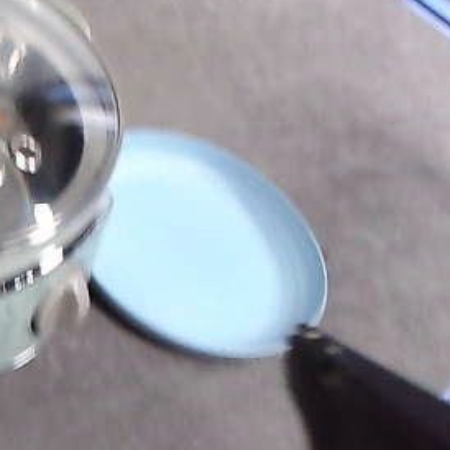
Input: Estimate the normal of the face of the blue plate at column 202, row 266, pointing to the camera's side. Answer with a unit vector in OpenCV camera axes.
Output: (0.44, -0.64, -0.63)
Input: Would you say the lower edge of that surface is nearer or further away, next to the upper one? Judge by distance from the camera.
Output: nearer
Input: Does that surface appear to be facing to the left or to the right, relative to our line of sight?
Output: right
